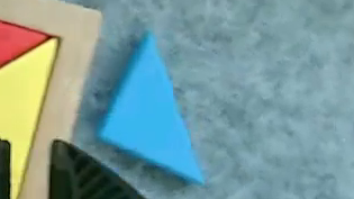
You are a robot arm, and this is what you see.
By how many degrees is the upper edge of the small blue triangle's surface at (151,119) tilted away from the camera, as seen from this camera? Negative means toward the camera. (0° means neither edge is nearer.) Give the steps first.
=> Normal (right, down, forward): (0.39, -0.07, -0.92)
Result: 2
